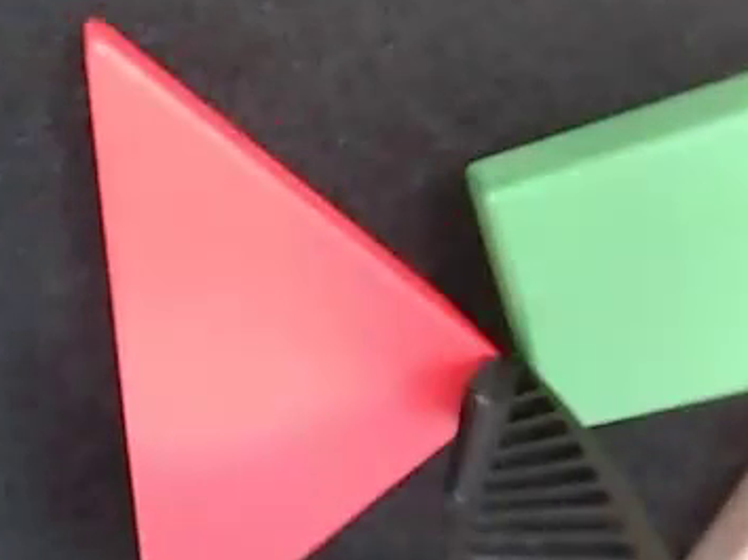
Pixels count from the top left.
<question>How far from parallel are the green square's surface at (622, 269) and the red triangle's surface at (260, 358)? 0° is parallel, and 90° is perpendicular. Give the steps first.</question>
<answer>Normal (right, down, forward): (0.09, 0.43, -0.90)
Other normal: (0.12, 0.46, -0.88)
Result: 3 degrees</answer>
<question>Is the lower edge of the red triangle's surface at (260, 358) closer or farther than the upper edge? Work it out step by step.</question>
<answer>Normal (right, down, forward): (0.12, 0.46, -0.88)
Result: farther</answer>
